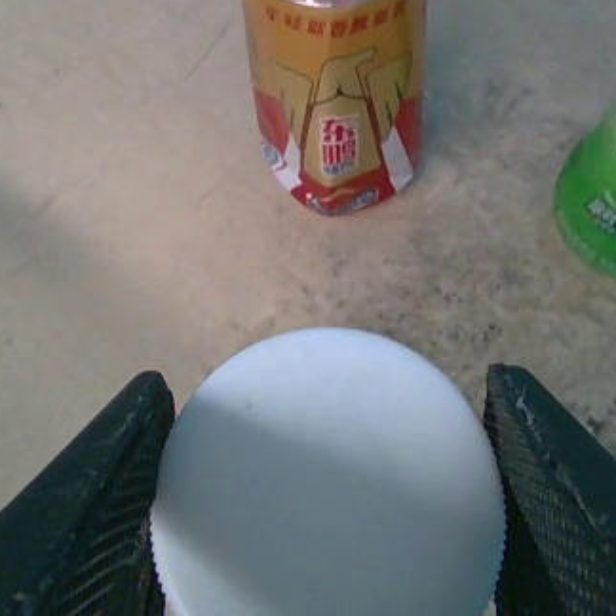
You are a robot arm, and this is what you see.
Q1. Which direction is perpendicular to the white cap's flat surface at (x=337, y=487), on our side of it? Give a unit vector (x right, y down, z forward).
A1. x=-0.02, y=-0.41, z=-0.91

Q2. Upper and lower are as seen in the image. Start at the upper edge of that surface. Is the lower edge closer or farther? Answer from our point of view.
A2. Closer.

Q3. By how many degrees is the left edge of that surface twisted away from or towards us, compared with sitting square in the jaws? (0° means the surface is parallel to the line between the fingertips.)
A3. 1 degree towards us.

